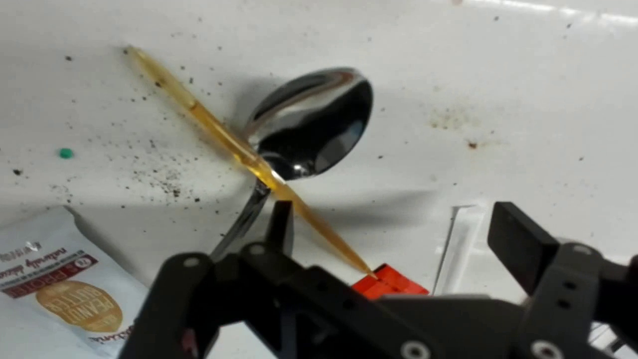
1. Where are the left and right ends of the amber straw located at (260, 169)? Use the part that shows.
(129, 47) and (374, 277)
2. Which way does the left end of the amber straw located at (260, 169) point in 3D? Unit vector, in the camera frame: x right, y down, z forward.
(-0.58, -0.61, -0.53)
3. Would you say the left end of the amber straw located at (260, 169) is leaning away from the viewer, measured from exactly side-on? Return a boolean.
false
